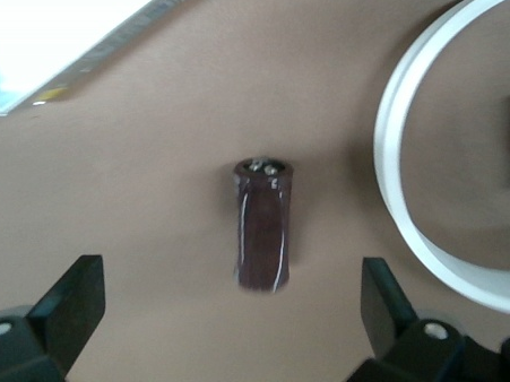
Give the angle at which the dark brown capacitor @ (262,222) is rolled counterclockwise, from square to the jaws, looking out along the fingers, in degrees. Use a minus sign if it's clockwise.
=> -1
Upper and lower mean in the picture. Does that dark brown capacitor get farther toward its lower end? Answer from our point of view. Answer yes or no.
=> Yes.
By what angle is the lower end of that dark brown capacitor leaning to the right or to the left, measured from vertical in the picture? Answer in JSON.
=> {"direction": "none", "degrees": 0}
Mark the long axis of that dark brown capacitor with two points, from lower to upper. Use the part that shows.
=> (262,292) and (262,157)
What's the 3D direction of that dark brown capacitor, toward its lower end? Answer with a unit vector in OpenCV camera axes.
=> [0.01, 0.95, 0.32]
